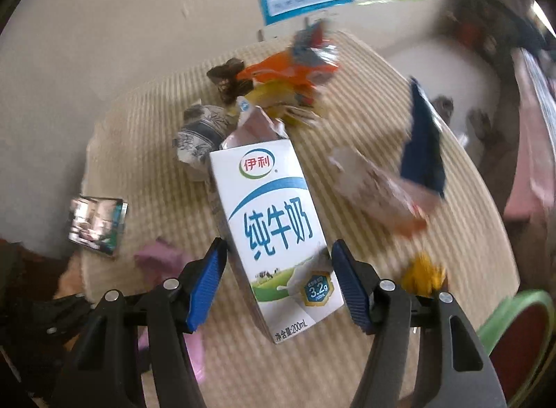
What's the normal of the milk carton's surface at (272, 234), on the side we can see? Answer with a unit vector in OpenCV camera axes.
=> x=0.32, y=-0.17, z=-0.93
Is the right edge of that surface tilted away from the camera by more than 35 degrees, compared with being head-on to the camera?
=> No.
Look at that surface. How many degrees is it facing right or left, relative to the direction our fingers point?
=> 21 degrees right.
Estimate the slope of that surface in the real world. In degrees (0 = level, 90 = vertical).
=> 27 degrees.
